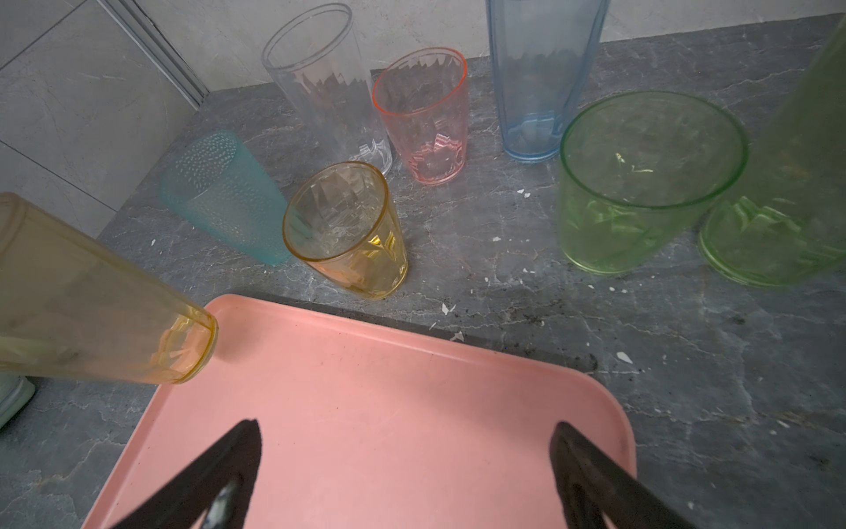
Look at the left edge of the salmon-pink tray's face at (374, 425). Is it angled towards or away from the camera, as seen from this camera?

away from the camera

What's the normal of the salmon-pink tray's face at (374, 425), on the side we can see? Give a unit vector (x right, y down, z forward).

[-0.24, -0.47, -0.85]

